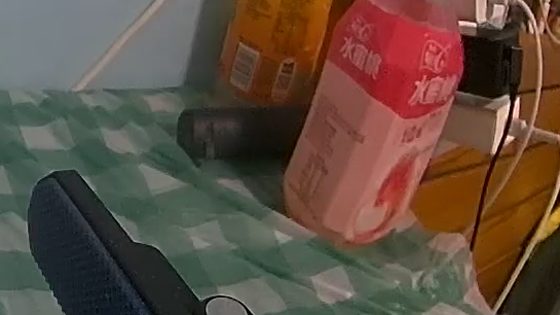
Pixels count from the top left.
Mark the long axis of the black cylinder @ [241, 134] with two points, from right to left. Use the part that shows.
[306, 132] and [175, 134]

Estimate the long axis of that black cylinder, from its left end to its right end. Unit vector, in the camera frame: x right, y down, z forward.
(0.81, 0.00, 0.59)

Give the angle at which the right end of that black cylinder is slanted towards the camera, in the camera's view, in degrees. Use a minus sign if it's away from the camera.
-33

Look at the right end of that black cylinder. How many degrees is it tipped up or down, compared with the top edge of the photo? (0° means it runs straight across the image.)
1° up

